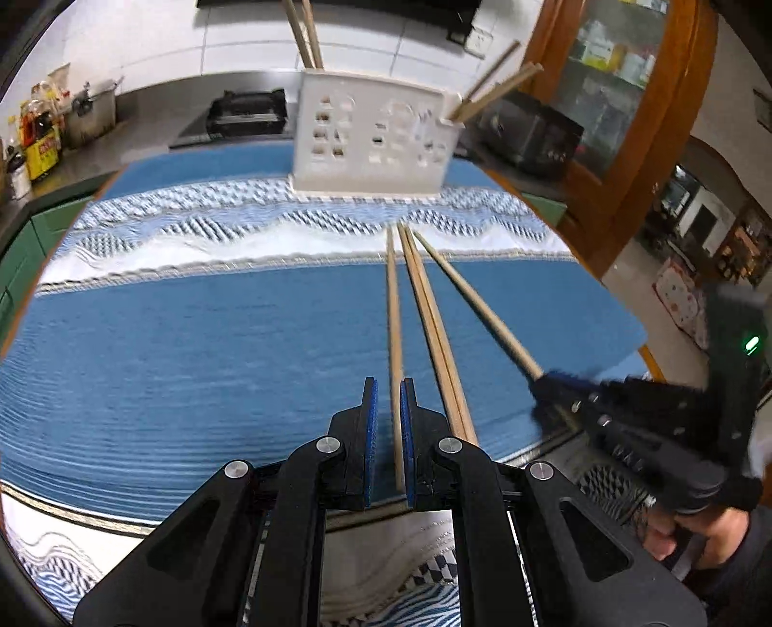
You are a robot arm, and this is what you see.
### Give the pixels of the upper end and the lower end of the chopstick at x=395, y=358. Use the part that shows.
x=389, y=225 and x=399, y=490

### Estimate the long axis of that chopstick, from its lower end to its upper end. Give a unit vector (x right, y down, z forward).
(-0.01, -0.76, 0.65)

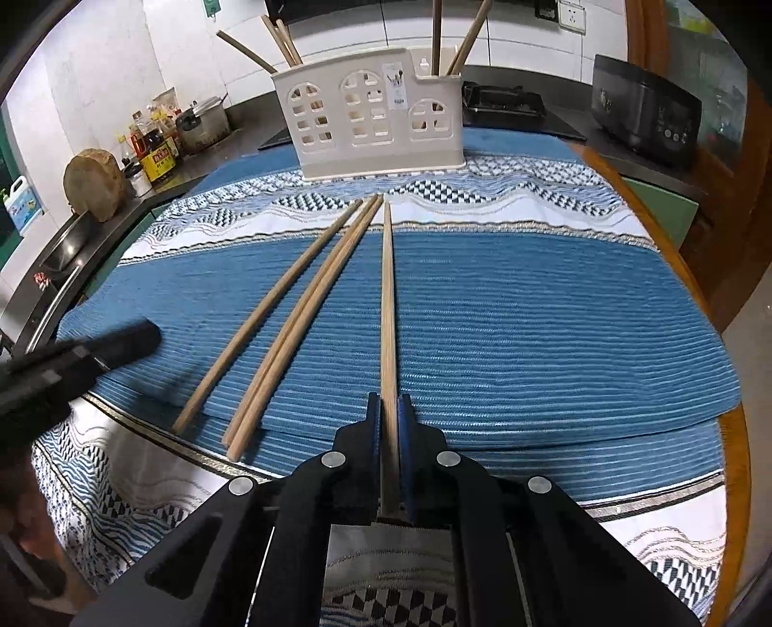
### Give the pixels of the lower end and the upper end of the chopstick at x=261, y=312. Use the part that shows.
x=176, y=433 and x=361, y=200

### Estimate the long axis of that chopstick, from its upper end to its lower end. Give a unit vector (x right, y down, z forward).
(-0.43, 0.73, -0.53)

